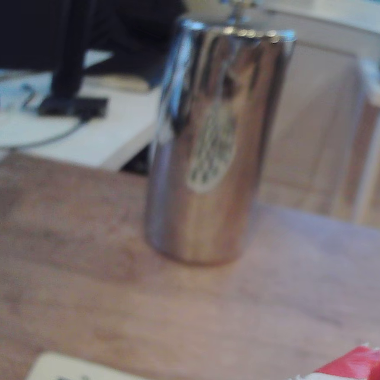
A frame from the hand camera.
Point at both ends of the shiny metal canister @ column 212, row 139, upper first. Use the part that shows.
column 241, row 20 and column 190, row 262
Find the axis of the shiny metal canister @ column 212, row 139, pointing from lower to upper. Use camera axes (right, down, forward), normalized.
(0.15, -0.90, -0.42)
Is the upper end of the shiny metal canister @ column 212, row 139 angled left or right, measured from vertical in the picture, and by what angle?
12° right
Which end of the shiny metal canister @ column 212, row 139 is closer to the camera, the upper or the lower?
the upper end
